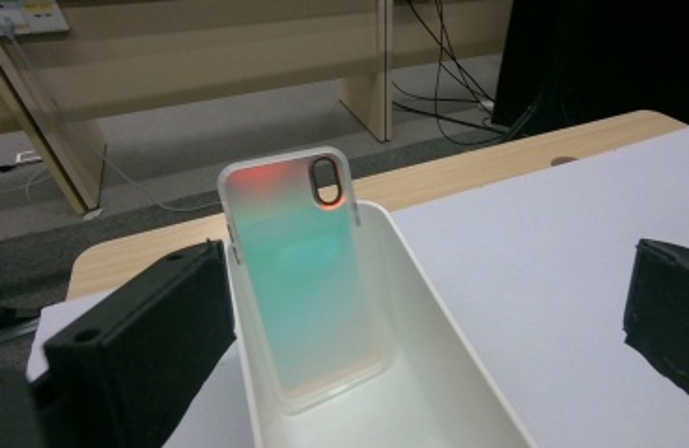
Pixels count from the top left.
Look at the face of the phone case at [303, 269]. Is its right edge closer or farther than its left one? Farther.
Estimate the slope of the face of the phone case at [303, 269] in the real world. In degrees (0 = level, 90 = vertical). 69°.
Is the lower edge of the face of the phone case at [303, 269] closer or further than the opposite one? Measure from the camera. Further.
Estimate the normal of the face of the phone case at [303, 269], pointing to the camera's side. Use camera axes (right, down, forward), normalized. (0.32, 0.25, -0.91)
